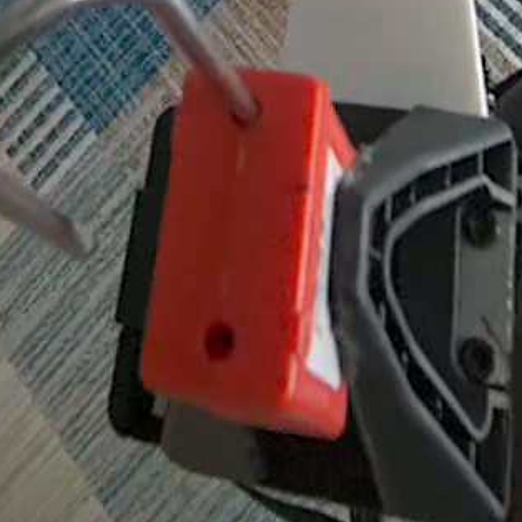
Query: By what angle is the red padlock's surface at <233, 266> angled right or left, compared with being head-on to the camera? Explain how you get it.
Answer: Normal (right, down, forward): (-0.14, -0.07, -0.99)
Result: 9 degrees left.
